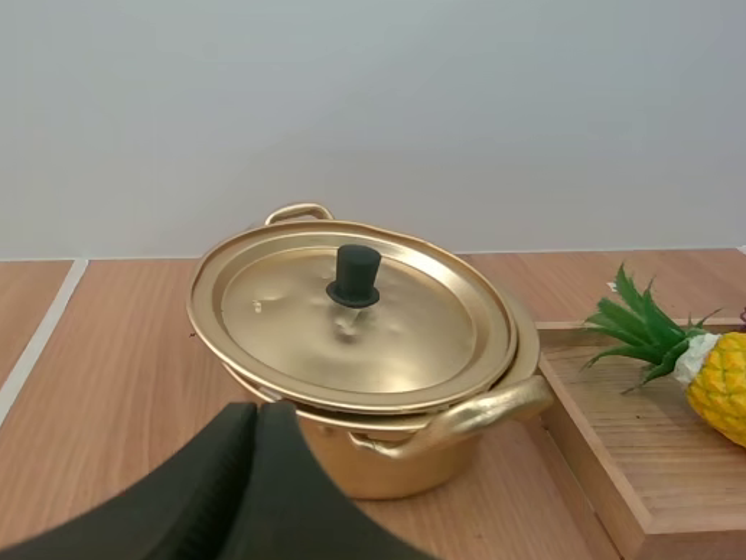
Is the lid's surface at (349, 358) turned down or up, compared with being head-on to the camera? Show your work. Normal (right, down, forward): x=0.12, y=-0.86, z=-0.50
Result: Up
